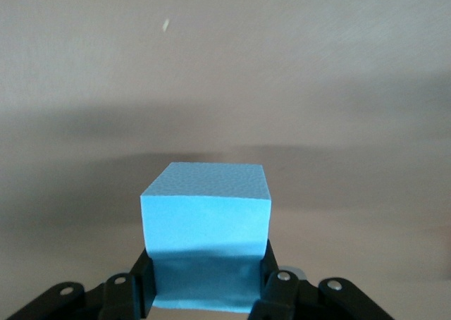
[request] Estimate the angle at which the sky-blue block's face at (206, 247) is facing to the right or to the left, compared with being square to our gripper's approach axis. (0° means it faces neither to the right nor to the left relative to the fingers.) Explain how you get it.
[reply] Normal (right, down, forward): [-0.06, 0.26, -0.96]
Fingers: [0.00, -0.14, 0.99]
Result: 3 deg to the left.
